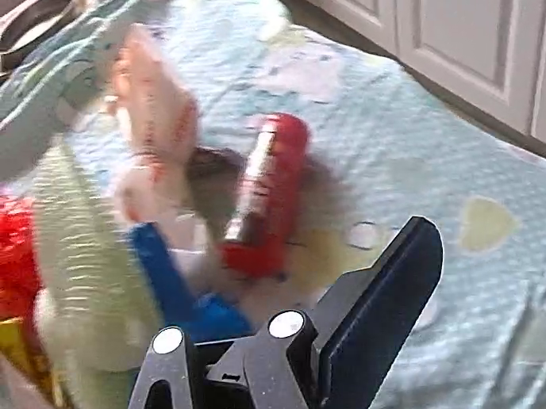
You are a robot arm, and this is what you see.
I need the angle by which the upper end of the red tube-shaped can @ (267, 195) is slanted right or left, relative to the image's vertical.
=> 13 degrees right
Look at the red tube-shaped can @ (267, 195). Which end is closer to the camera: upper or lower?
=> lower
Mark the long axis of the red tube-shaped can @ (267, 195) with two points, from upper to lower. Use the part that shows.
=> (289, 114) and (251, 277)
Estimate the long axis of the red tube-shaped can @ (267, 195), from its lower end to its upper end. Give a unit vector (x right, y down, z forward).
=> [0.22, -0.80, 0.55]
